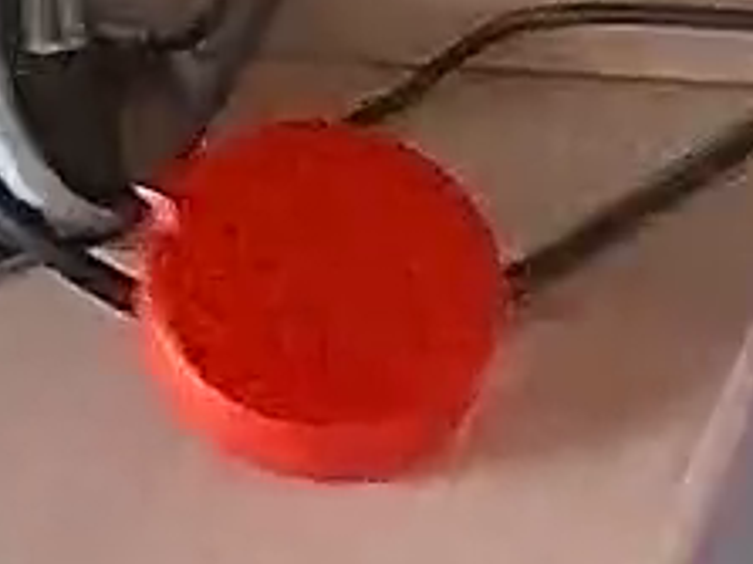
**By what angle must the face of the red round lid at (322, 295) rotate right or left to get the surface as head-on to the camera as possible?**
turn it left by 5 deg

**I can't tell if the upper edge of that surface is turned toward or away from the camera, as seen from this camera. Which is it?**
away

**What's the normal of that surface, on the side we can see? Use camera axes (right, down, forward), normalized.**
(0.09, -0.53, -0.84)

